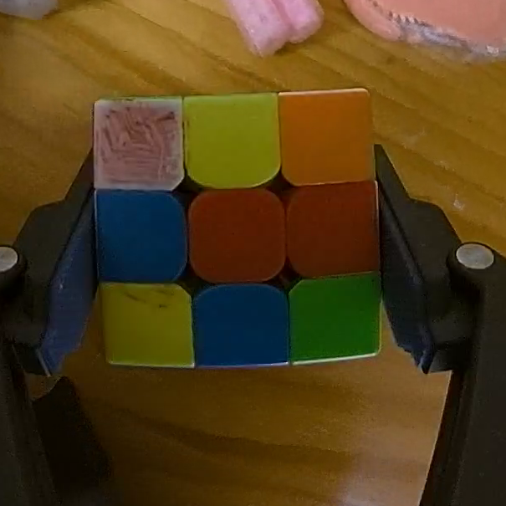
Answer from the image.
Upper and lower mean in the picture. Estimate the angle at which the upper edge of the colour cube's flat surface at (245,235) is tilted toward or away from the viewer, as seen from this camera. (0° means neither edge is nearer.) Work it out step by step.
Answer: Normal (right, down, forward): x=0.01, y=0.14, z=-0.99
Result: Toward the viewer by 6 degrees.
